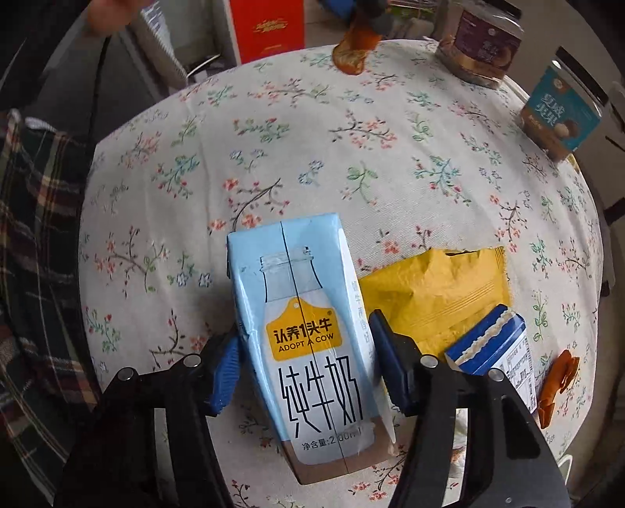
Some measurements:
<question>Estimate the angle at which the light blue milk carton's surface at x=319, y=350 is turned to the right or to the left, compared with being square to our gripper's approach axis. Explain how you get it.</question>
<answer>Normal (right, down, forward): x=0.07, y=-0.32, z=-0.95
Fingers: x=0.00, y=-0.25, z=0.97
Result: 5 degrees to the right</answer>
